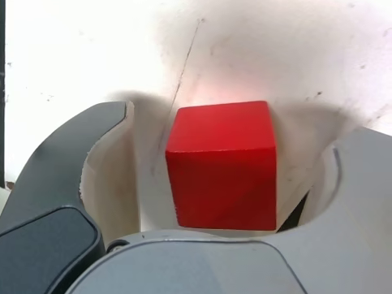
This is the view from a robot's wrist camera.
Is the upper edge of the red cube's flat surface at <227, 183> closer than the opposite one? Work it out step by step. Normal (right, down, forward): x=-0.08, y=0.49, z=-0.87
Result: Yes
